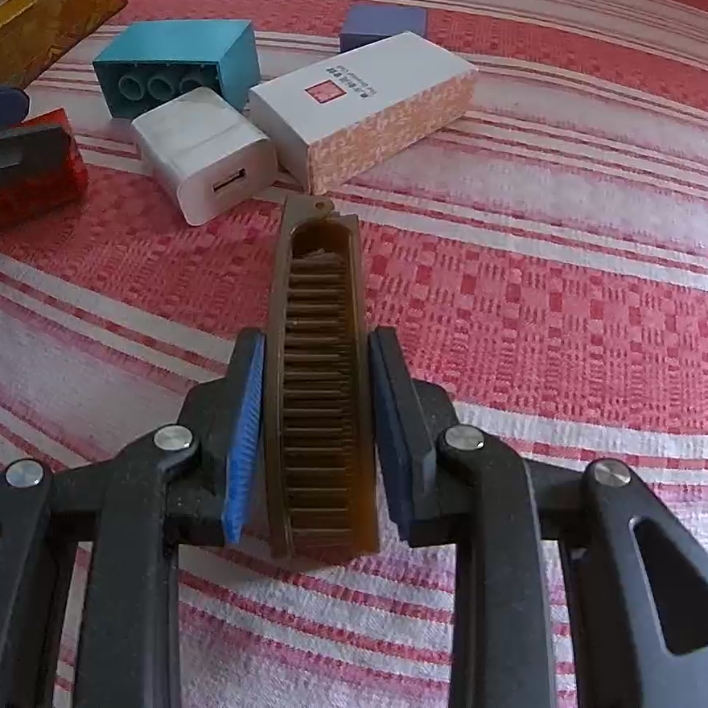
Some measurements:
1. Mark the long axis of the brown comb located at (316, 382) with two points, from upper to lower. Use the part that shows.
(312, 197) and (321, 564)
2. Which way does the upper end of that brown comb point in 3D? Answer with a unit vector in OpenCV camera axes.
x=-0.06, y=-0.89, z=0.45
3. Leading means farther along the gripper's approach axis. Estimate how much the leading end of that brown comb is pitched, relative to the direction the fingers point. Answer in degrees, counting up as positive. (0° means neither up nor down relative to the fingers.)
32
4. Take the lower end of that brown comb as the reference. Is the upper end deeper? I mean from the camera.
yes
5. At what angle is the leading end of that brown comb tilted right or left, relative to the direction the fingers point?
left by 1°
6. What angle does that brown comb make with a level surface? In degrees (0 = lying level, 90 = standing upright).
1°
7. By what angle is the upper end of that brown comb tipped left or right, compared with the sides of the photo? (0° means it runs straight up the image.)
left by 1°
